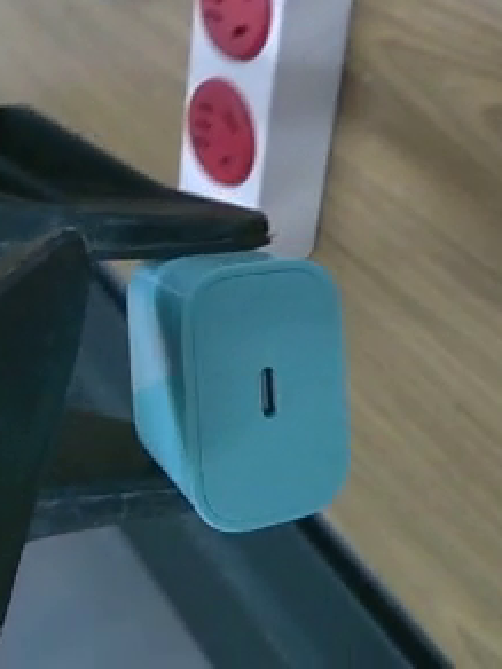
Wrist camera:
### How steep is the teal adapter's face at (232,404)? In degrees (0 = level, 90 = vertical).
69°

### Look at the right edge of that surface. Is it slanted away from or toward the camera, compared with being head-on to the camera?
away from the camera

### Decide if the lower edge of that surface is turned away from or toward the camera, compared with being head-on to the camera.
away from the camera

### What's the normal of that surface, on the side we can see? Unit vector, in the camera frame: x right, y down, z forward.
x=0.23, y=0.15, z=-0.96

